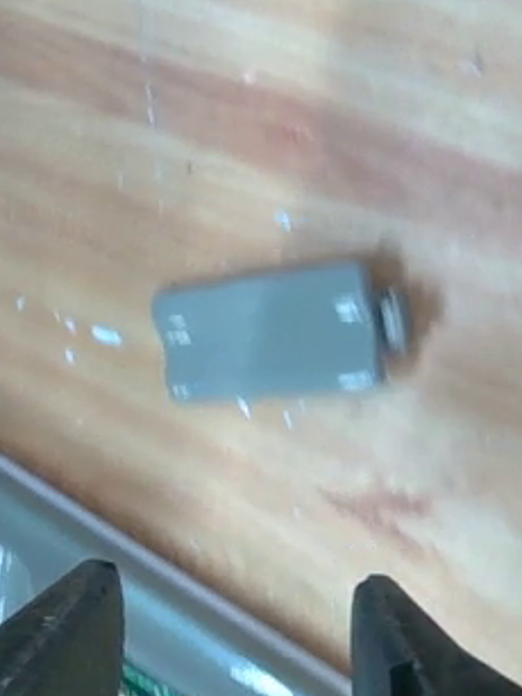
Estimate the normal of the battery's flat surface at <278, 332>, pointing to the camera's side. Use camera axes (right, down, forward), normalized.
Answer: (-0.65, 0.20, -0.73)
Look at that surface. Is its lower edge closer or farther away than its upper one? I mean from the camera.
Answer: Farther away.
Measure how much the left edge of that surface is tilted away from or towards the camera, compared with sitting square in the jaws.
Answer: Away from the camera by 40 deg.
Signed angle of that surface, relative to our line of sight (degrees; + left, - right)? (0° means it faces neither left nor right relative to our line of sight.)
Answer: 41
